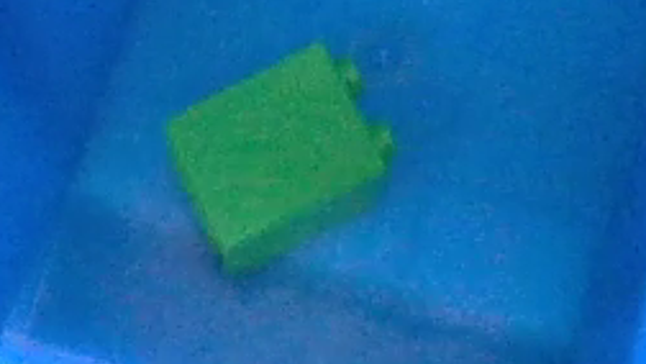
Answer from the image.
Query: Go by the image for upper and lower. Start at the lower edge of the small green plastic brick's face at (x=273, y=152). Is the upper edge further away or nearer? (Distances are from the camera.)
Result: Further away.
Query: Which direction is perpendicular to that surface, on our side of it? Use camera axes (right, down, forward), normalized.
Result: [-0.01, -0.27, -0.96]
